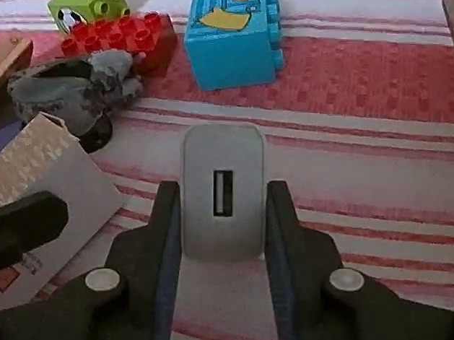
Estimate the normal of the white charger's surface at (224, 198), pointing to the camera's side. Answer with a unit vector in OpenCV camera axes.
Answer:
x=-0.02, y=0.04, z=-1.00
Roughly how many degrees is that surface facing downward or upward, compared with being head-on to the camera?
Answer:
downward by 6 degrees
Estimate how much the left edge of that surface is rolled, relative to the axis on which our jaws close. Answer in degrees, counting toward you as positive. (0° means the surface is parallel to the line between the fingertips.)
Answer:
-2
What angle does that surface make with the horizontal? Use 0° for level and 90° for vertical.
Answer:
40 degrees
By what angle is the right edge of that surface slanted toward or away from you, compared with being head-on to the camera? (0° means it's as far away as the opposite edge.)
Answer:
toward me by 1 degree
